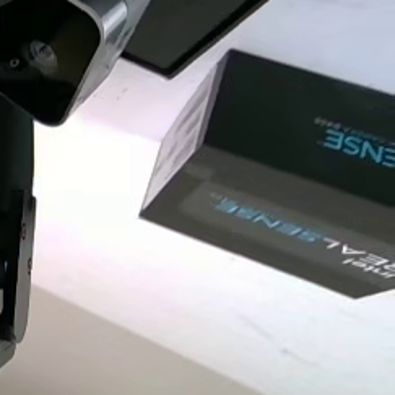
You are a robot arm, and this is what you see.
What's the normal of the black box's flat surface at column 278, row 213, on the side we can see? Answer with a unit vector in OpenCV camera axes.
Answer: [-0.26, 0.88, -0.39]
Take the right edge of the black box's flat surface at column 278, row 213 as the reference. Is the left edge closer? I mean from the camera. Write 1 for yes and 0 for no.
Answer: 0
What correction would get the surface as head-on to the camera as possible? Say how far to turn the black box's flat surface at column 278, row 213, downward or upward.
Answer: Turn it 66° up.
